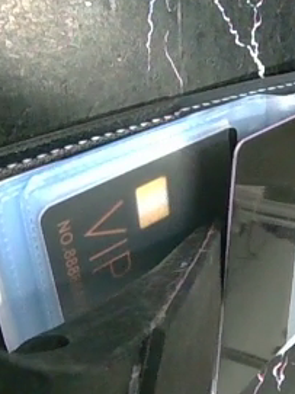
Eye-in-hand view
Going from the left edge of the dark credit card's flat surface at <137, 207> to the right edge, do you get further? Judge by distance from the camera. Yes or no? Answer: Yes
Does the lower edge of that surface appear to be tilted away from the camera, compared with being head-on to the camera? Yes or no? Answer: Yes
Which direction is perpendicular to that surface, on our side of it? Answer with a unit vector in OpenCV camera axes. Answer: [0.56, 0.33, -0.76]
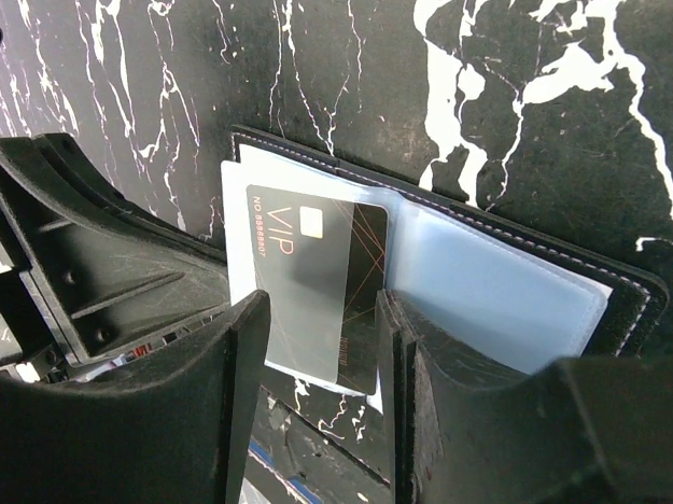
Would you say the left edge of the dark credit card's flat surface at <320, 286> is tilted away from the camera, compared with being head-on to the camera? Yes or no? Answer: Yes
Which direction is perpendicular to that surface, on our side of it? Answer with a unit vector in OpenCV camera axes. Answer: [-0.42, 0.44, -0.79]
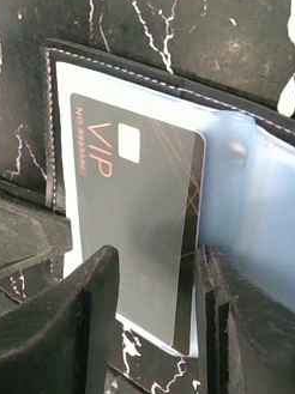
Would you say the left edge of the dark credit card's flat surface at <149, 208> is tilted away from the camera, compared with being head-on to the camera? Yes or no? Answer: Yes
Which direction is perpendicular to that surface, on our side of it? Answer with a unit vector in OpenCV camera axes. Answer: [-0.65, 0.37, -0.67]
